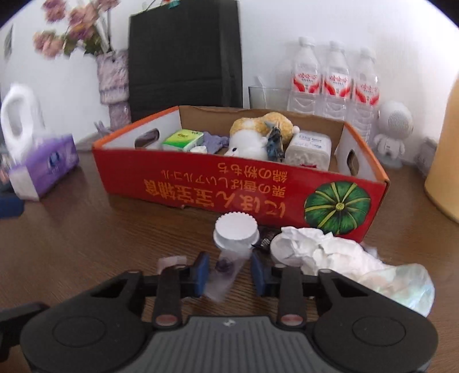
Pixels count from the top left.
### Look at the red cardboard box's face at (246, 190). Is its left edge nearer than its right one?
no

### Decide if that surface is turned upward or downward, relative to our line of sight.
down

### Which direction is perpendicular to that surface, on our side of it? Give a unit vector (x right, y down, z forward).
[-0.32, 0.53, -0.78]

